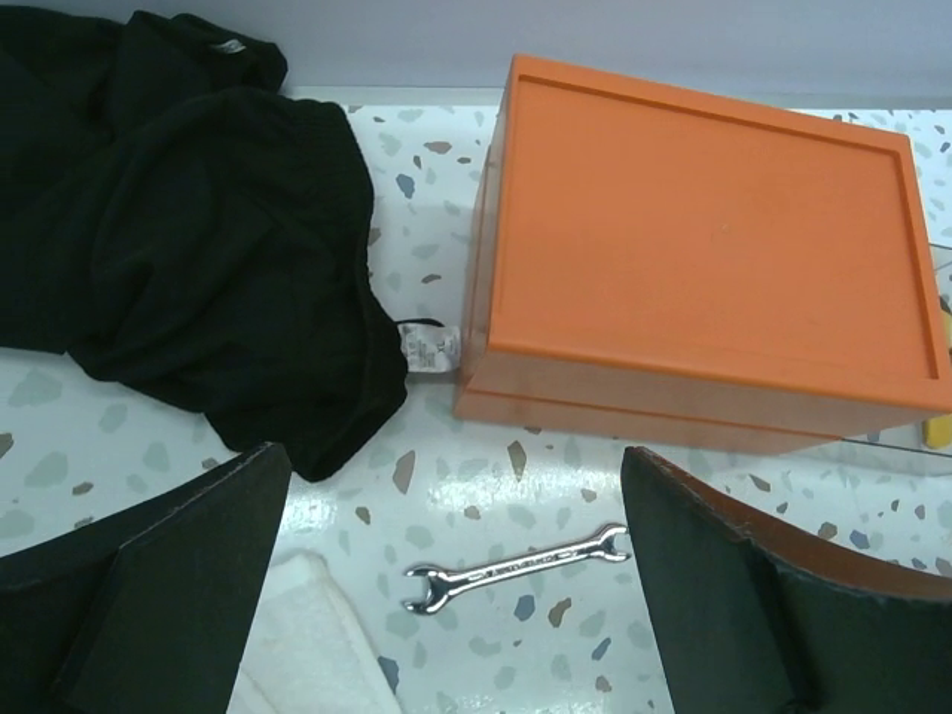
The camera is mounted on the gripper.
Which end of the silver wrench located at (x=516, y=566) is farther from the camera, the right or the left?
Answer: Right
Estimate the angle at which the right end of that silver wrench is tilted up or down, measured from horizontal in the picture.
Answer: Up by 15 degrees
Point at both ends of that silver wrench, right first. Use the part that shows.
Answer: (x=629, y=537) and (x=402, y=596)
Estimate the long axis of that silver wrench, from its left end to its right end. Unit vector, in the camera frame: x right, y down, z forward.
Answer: [0.96, -0.17, 0.21]
